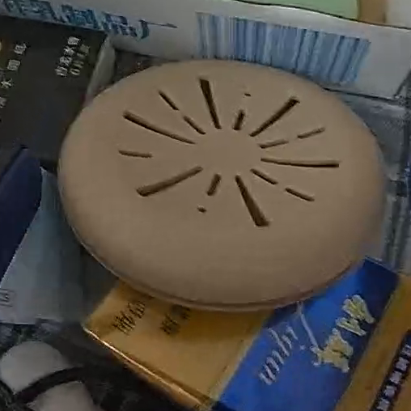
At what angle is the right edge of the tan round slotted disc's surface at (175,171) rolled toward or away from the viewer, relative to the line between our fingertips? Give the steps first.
Normal (right, down, forward): [0.07, -0.54, -0.84]
Line between the fingertips: [1.00, 0.01, -0.03]
Result: away by 5 deg

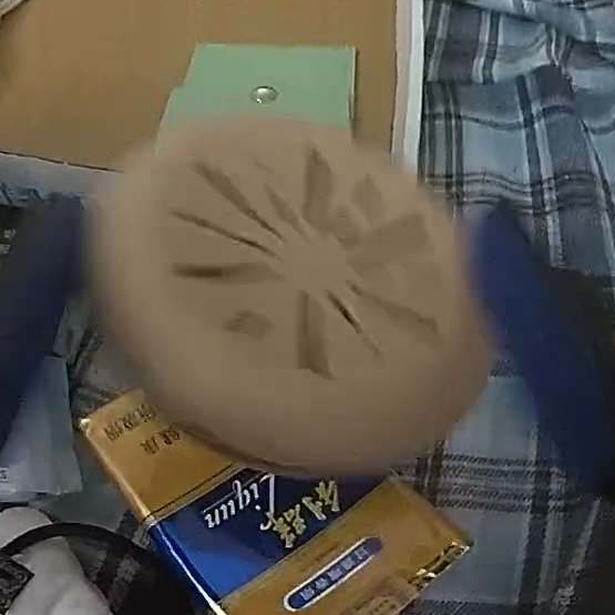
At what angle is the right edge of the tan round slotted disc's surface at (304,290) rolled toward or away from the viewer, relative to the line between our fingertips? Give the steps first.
Normal (right, down, forward): [0.23, -0.40, -0.89]
Line between the fingertips: [1.00, -0.01, 0.05]
Result: away by 11 deg

